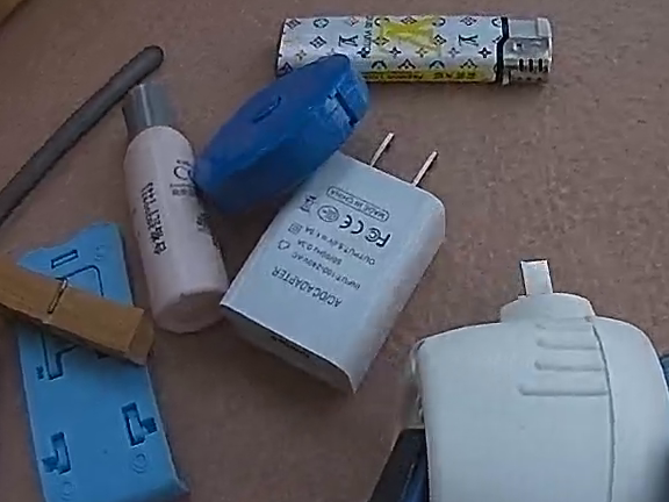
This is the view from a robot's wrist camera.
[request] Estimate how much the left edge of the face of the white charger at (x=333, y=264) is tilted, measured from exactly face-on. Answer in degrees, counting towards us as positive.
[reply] -7
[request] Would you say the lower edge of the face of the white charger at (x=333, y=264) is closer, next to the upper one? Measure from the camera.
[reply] Yep
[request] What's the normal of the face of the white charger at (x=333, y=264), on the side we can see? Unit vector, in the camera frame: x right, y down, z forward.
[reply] (-0.11, -0.43, -0.90)
